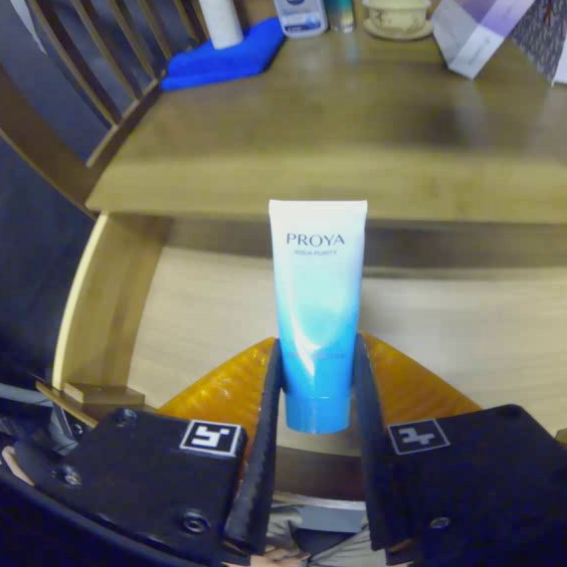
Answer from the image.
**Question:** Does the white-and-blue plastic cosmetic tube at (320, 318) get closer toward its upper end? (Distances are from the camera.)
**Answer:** yes

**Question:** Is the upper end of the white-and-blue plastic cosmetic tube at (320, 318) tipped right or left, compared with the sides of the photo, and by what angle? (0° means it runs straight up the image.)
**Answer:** right by 2 degrees

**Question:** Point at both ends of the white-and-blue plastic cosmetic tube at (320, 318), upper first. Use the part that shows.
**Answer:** (324, 200) and (315, 434)

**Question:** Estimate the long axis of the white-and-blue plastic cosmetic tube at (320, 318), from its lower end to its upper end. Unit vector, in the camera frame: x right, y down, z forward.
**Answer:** x=0.02, y=-0.98, z=-0.20

